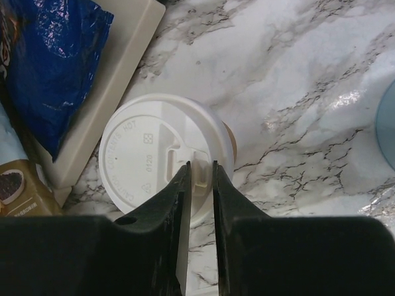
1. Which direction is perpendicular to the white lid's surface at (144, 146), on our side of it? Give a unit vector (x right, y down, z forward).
(-0.36, 0.16, -0.92)
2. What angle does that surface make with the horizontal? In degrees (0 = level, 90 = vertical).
4 deg
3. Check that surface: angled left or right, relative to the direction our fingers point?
Left
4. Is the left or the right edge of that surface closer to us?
Right
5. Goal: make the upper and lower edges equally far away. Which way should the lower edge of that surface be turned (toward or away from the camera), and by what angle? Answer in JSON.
{"turn": "toward", "degrees": 10}
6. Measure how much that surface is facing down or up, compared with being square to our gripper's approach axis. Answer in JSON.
{"direction": "up", "degrees": 43}
